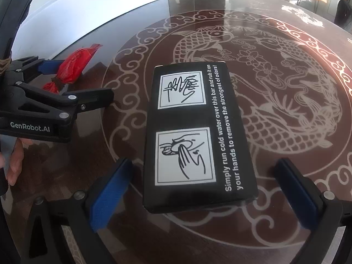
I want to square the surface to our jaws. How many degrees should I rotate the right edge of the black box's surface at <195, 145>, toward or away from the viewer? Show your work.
Normal (right, down, forward): (-0.14, -0.46, -0.87)
Line between the fingertips: (0.99, 0.01, -0.15)
Result: 0 degrees.

